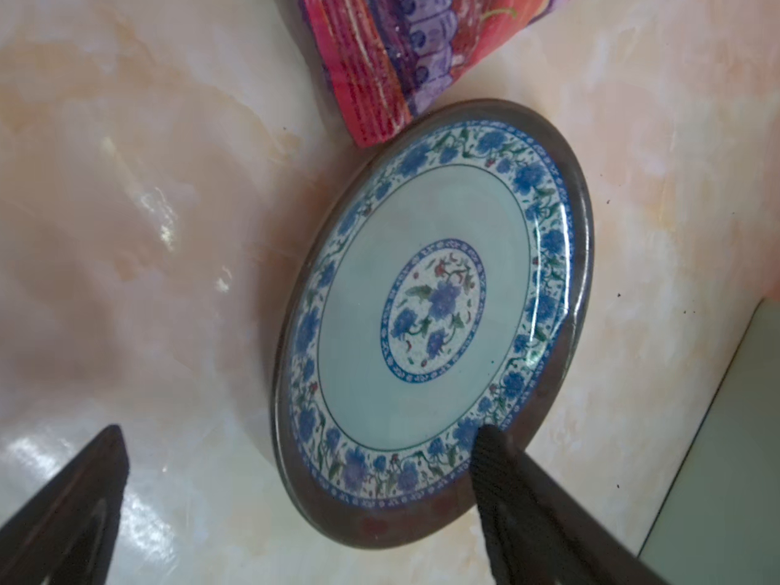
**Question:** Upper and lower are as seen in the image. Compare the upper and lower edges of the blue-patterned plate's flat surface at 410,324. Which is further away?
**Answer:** lower

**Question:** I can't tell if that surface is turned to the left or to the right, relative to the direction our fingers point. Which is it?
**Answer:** right

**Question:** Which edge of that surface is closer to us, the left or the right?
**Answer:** left

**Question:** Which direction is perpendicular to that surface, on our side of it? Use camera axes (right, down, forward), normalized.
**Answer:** (0.65, 0.32, -0.69)

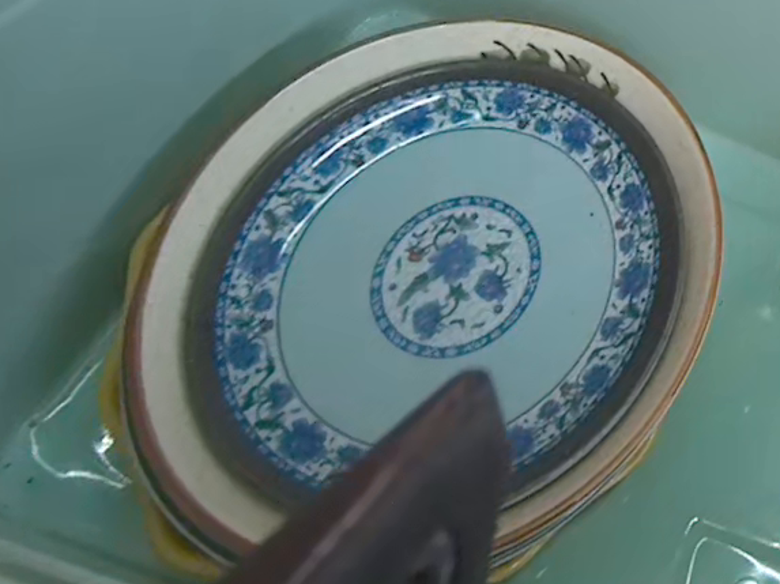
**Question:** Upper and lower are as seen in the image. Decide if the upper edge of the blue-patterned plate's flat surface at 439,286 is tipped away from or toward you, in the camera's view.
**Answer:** away

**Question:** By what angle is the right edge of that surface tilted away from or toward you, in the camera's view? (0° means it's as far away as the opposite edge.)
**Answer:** 4 degrees toward

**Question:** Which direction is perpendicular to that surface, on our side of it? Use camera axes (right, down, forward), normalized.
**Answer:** (-0.10, -0.35, -0.93)

